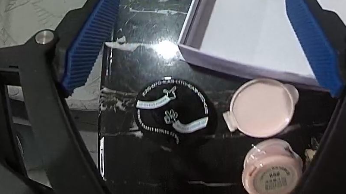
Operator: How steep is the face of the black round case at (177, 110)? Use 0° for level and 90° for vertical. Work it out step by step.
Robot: Normal (right, down, forward): x=-0.11, y=-0.03, z=-0.99
Up: x=-0.13, y=-0.02, z=-0.99
Result: 1°
